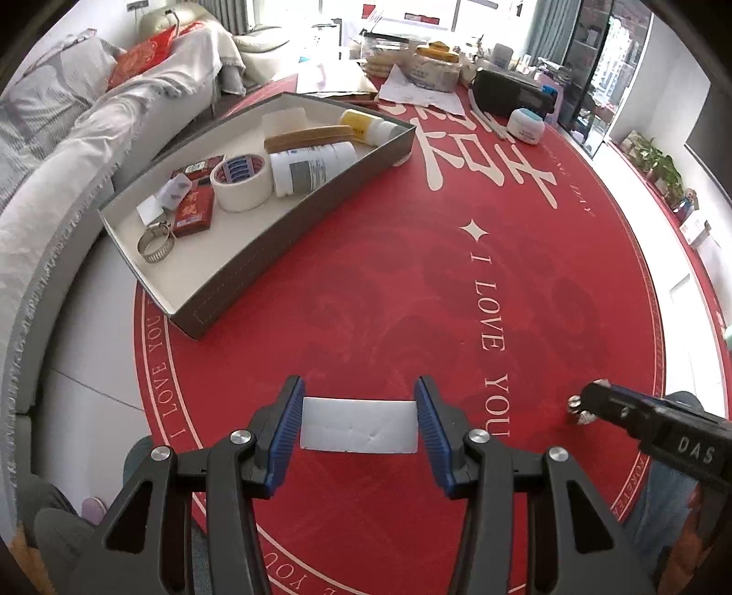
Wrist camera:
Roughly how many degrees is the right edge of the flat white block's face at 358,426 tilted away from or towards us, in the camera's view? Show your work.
Normal (right, down, forward): x=0.03, y=-0.41, z=-0.91
Result: 0°.
